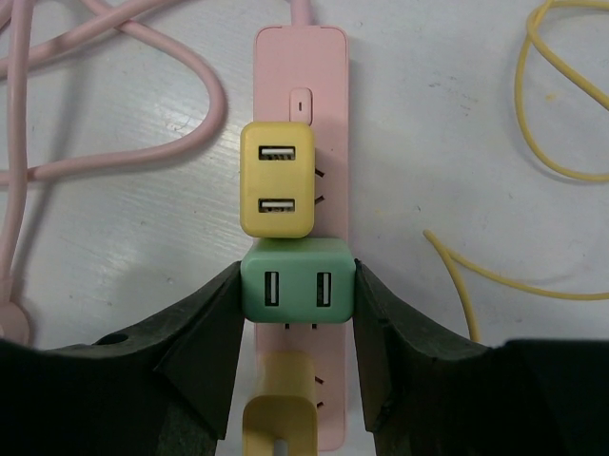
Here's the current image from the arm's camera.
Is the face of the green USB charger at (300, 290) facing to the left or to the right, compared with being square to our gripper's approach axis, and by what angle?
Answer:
To the right by 1°.
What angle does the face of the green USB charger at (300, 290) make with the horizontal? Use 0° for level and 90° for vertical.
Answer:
3°.
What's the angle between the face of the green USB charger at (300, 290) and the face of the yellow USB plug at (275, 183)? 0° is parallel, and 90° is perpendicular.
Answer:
0°.
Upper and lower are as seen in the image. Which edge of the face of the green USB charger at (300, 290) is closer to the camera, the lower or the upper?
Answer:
The upper edge.
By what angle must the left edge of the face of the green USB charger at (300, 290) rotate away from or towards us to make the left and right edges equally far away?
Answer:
Turn it towards us by 2°.
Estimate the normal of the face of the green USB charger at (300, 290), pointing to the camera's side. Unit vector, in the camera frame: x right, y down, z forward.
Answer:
(-0.02, 0.11, -0.99)
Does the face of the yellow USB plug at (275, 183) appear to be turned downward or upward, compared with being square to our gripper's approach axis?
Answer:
Upward.
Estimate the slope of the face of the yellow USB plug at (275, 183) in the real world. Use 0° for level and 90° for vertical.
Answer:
3°.
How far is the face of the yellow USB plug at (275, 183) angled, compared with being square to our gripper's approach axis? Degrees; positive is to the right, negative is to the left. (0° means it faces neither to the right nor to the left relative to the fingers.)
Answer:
1
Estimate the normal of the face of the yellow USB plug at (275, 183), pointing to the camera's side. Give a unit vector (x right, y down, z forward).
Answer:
(-0.02, 0.11, -0.99)
